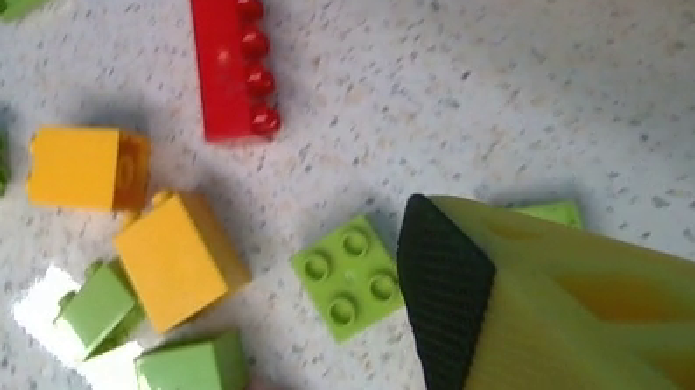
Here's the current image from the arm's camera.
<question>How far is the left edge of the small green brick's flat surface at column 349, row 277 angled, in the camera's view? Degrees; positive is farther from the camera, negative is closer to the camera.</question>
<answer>8</answer>
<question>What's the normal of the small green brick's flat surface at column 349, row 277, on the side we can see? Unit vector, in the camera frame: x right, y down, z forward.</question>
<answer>[-0.14, -0.05, -0.99]</answer>
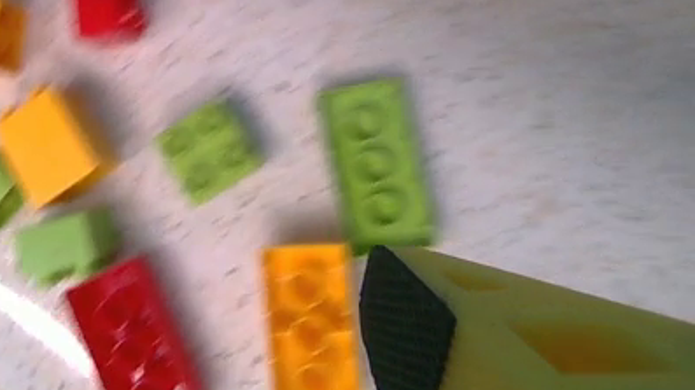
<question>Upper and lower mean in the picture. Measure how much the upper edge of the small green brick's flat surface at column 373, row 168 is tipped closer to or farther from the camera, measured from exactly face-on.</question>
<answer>1° closer to the camera.</answer>
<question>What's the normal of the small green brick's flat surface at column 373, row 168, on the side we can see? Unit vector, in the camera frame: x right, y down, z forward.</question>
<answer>[-0.03, 0.05, -1.00]</answer>
